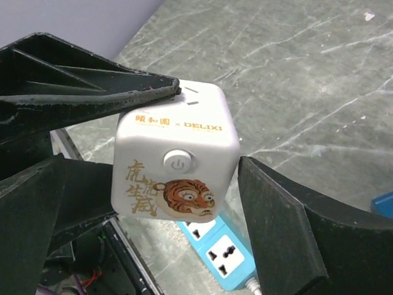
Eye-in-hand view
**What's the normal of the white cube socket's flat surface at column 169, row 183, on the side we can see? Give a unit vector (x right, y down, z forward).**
[0.07, 0.57, -0.82]

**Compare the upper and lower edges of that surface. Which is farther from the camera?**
Lower

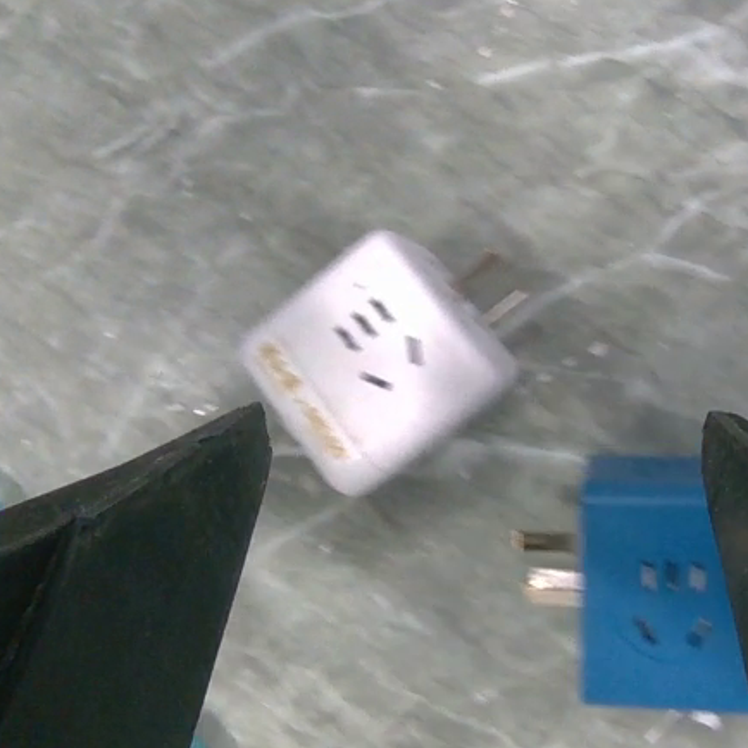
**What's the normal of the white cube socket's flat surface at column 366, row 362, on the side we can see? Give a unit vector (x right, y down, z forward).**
[-0.29, 0.04, -0.96]

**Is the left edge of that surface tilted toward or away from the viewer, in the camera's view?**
Away

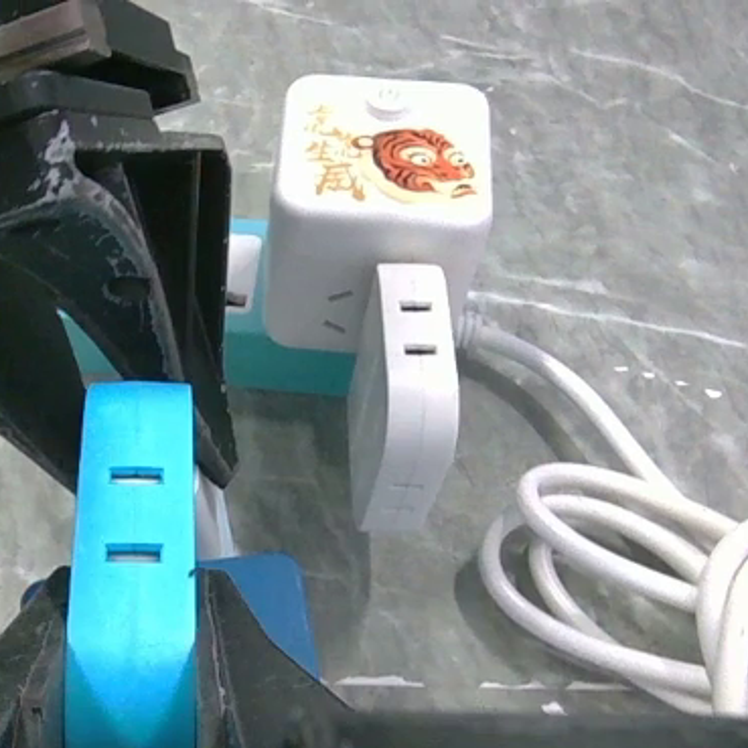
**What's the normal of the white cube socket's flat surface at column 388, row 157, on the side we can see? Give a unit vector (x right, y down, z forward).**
[0.13, -0.59, -0.80]

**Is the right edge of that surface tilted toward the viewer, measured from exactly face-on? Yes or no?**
No

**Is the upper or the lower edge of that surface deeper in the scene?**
Upper

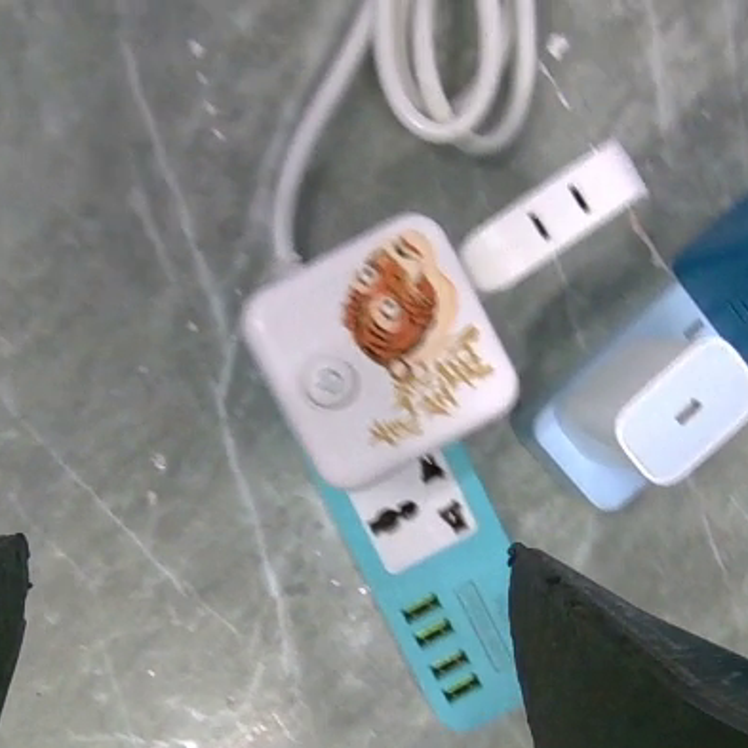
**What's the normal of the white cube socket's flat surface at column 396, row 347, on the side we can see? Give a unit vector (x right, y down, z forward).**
[0.12, -0.04, -0.99]

